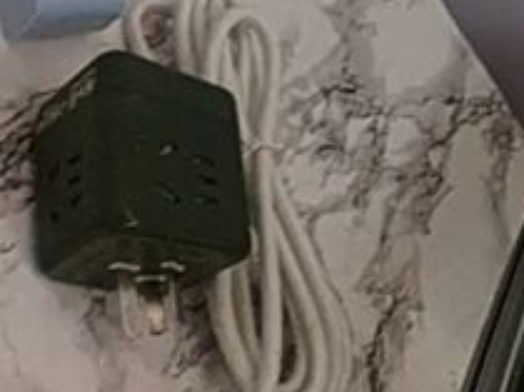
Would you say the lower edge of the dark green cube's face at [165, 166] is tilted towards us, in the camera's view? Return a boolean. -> true
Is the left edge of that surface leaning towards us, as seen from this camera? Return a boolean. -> true
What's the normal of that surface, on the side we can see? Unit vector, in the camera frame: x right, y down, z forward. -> x=0.61, y=-0.32, z=-0.73
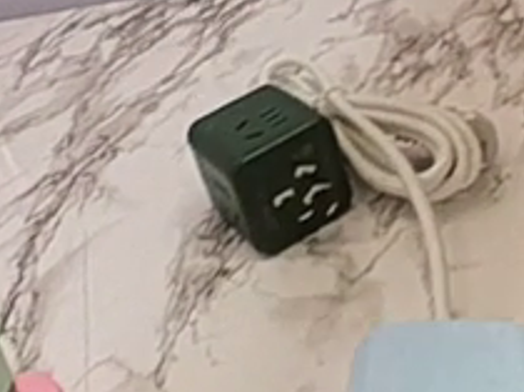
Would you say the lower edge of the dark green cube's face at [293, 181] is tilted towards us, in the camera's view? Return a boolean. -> false
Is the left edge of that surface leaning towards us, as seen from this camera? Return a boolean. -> true
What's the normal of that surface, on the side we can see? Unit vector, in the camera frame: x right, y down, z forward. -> x=0.43, y=0.37, z=-0.82
